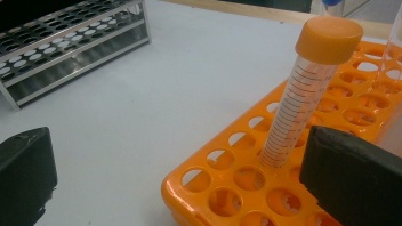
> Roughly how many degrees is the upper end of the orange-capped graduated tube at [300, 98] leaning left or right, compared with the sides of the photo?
25° right
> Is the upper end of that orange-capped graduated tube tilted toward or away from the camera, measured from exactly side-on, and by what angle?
40° toward
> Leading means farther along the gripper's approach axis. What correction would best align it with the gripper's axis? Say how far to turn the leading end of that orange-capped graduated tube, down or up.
turn it 59° up
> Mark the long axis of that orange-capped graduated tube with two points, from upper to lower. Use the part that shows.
[337, 17] and [269, 166]
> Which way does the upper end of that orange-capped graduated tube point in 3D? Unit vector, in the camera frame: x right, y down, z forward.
x=0.04, y=-0.72, z=-0.69
